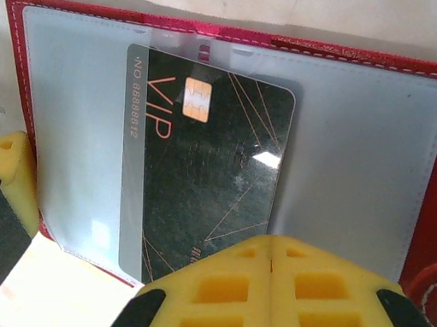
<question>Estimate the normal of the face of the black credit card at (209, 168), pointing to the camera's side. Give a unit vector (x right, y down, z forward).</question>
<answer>x=-0.50, y=0.32, z=-0.81</answer>
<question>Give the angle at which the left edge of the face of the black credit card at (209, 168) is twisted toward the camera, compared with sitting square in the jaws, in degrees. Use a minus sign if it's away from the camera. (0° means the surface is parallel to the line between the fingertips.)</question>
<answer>-22</answer>
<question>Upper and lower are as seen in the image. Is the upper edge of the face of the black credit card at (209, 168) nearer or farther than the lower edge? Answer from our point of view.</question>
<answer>nearer</answer>
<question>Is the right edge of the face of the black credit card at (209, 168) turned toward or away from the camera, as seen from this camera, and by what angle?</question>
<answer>33° toward</answer>
